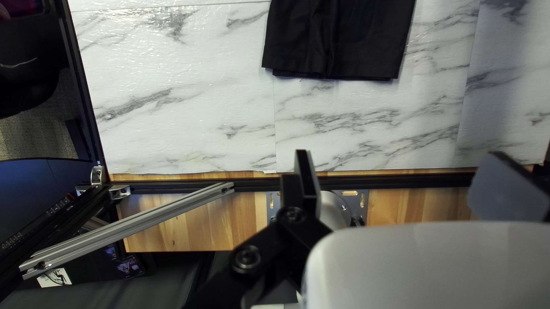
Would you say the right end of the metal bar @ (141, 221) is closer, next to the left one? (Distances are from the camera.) No
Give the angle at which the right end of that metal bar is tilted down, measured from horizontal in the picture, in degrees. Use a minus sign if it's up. -21
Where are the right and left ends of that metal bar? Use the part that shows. (233, 185) and (19, 269)
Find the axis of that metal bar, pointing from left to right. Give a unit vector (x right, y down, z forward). [0.74, -0.26, 0.62]
